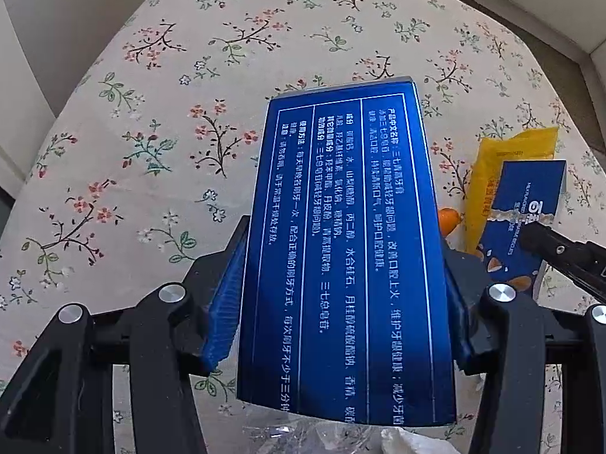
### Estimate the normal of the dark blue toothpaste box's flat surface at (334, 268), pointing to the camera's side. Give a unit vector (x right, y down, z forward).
(-0.33, -0.39, -0.86)

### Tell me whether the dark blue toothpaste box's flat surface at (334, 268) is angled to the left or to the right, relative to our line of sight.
Left

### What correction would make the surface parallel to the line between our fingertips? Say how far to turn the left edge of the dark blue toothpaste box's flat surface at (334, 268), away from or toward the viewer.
Turn it toward the viewer by 15 degrees

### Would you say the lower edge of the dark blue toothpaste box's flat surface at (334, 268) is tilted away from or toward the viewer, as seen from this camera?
Toward

